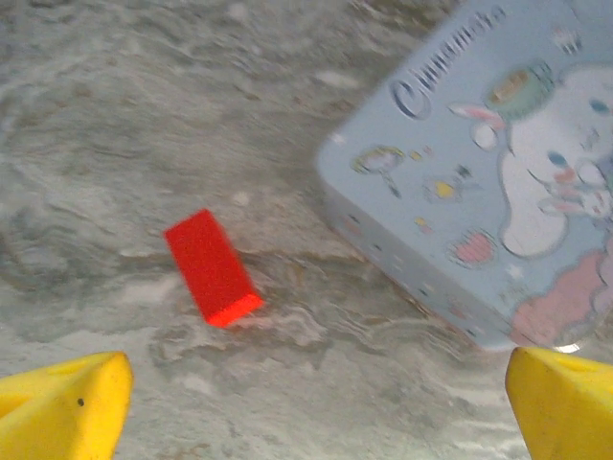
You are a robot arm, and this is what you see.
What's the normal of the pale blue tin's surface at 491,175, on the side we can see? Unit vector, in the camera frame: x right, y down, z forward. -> [-0.06, -0.34, -0.94]
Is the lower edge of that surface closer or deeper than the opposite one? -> Closer
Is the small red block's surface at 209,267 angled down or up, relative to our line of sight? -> Up
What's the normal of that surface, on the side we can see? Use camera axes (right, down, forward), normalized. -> [-0.05, -0.34, -0.94]
